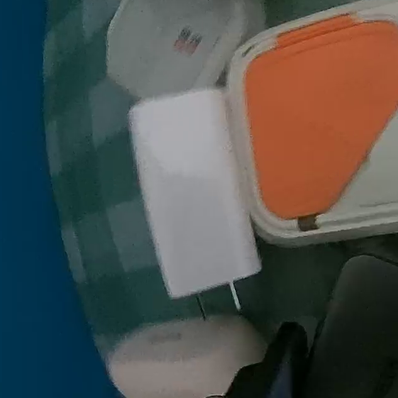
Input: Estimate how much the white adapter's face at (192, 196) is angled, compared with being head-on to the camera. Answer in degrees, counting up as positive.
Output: 1
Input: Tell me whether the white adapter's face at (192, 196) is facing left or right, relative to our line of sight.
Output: left
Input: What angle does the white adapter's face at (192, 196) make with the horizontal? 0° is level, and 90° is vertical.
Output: 28 deg
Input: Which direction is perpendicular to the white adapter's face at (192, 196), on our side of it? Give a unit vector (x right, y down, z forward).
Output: [-0.18, 0.00, -0.98]
